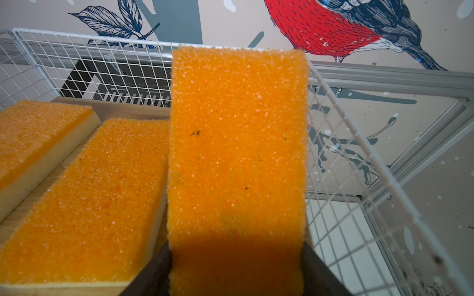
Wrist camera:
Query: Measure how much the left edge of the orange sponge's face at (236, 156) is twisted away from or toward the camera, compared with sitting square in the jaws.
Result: away from the camera by 1 degree
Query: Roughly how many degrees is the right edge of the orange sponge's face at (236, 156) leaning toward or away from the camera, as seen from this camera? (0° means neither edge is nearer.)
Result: 0 degrees
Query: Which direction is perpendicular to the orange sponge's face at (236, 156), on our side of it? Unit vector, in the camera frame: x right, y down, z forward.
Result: x=-0.01, y=0.01, z=-1.00
